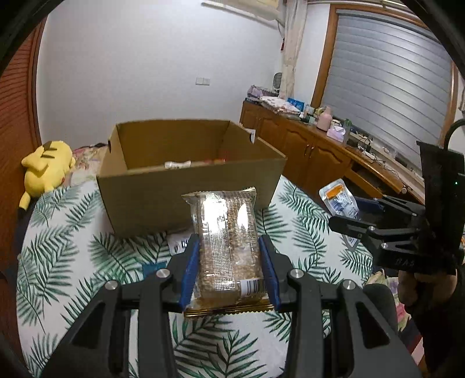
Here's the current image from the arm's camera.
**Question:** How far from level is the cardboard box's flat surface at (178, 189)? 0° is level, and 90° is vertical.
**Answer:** 86°

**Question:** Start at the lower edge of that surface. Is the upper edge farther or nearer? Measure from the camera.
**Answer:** nearer

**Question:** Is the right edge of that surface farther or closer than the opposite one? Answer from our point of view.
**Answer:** farther

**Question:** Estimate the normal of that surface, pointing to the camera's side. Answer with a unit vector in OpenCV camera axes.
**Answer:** (0.45, 0.62, -0.64)

